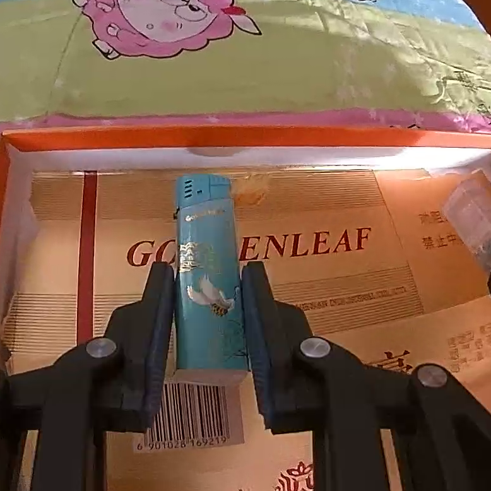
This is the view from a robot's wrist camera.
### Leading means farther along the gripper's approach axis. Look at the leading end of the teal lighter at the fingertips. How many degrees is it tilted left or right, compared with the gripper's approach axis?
1 deg left

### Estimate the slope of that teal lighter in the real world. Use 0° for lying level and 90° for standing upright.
8 deg

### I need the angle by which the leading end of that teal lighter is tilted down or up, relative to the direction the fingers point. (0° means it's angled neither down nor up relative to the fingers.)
34 deg up

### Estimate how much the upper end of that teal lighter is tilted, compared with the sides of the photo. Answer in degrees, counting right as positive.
-1

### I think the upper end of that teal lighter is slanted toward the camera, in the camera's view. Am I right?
No

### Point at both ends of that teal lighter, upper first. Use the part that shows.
(207,174) and (211,371)

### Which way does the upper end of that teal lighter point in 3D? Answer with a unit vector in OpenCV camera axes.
(-0.07, -0.87, 0.49)

